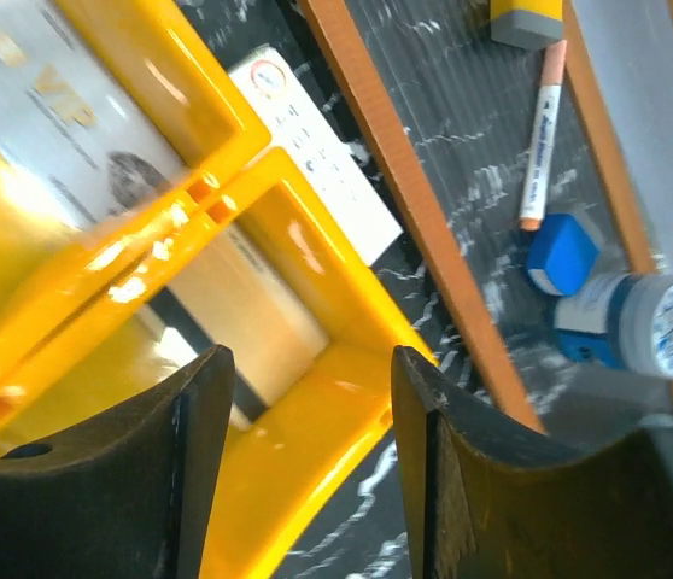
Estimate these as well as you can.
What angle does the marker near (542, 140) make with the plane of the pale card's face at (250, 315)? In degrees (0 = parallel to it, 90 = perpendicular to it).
3°

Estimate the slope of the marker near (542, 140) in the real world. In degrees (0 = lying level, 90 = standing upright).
1°

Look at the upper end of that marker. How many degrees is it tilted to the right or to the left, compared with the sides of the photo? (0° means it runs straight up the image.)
to the right by 8°

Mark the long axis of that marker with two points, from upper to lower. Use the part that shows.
(557, 40) and (529, 231)

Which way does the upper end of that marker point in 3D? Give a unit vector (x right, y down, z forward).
[0.14, -0.99, -0.01]

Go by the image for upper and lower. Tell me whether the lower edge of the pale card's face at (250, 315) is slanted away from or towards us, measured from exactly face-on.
away from us

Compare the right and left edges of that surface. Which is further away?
the right edge

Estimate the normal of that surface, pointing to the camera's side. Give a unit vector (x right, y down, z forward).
[0.46, 0.13, -0.88]

